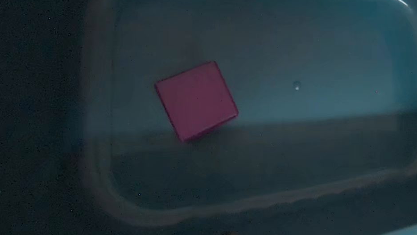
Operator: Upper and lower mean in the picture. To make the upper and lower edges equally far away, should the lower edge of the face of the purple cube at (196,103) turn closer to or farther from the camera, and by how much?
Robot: turn it farther from the camera by 6 degrees
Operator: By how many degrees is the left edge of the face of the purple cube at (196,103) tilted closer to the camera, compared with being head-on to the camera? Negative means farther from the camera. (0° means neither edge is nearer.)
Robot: -5
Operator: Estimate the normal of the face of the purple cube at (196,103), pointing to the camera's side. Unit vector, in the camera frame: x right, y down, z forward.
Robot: x=-0.05, y=-0.06, z=-1.00
